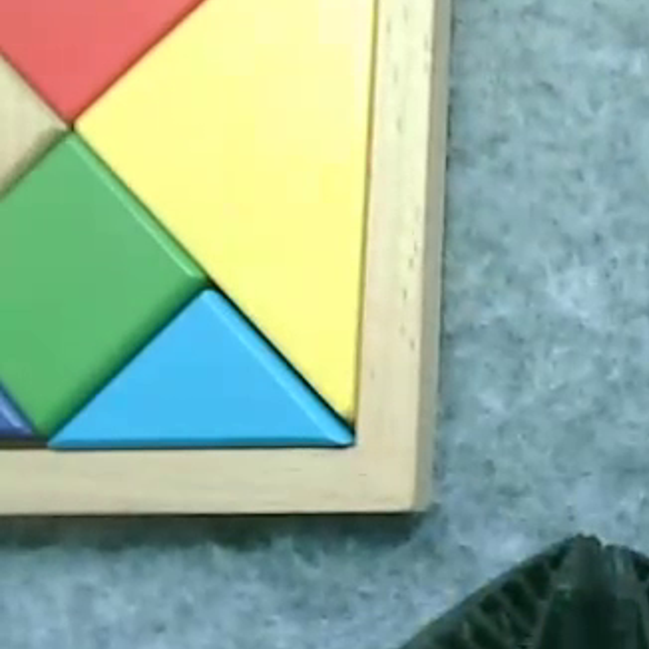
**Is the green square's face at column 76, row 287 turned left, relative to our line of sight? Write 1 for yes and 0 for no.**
1

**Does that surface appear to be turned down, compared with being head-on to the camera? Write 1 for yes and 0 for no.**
0

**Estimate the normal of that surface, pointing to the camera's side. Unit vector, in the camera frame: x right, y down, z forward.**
x=-0.42, y=-0.20, z=-0.89

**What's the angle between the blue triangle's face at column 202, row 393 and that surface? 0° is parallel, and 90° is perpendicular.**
1°

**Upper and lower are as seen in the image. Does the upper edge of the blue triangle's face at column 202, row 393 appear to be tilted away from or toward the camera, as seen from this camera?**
away from the camera

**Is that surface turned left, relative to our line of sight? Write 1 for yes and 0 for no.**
1

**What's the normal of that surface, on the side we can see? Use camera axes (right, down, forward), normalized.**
x=-0.43, y=-0.19, z=-0.88

